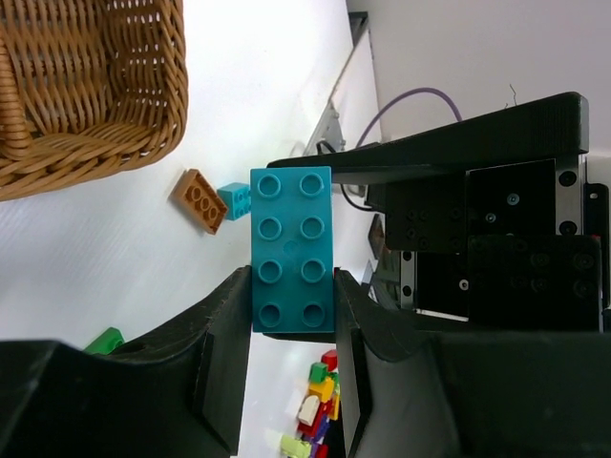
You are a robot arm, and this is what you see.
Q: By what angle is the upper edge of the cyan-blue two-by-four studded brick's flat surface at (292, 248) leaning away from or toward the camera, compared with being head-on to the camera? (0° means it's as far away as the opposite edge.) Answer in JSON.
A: {"direction": "none", "degrees": 0}
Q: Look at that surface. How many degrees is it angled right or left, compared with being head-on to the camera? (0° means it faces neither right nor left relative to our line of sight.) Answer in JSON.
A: {"direction": "left", "degrees": 4}
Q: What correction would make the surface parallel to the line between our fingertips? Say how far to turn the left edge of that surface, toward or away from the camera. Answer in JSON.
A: {"turn": "toward", "degrees": 1}
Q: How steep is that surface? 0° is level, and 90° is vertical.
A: 68 degrees
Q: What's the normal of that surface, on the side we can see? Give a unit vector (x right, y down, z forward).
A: x=-0.03, y=-0.06, z=-1.00
